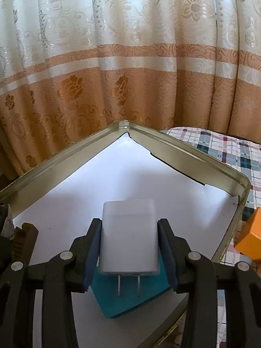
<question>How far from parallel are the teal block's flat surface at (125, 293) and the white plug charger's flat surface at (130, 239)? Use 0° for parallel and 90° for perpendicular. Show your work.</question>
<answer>Normal (right, down, forward): [-0.06, -0.73, -0.68]
Other normal: [-0.11, -0.59, -0.80]
Result: 11 deg.</answer>
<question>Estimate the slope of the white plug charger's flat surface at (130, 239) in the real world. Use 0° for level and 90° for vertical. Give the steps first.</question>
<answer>Normal (right, down, forward): [-0.11, -0.59, -0.80]
Up: [-0.01, -0.72, -0.70]
Result: 11 deg.</answer>
